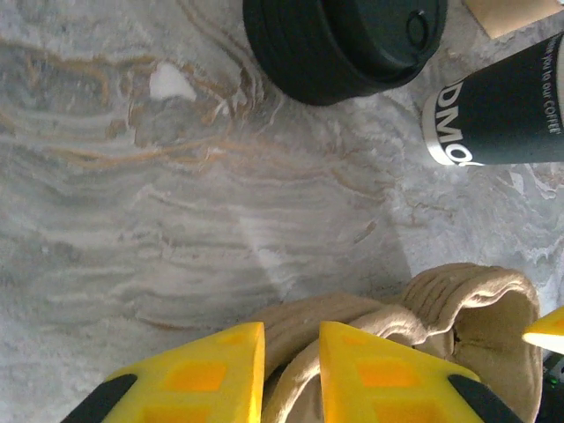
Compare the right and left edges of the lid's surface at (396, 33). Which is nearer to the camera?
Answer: Left
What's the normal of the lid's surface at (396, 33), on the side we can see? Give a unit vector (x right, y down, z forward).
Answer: (0.57, 0.10, -0.82)
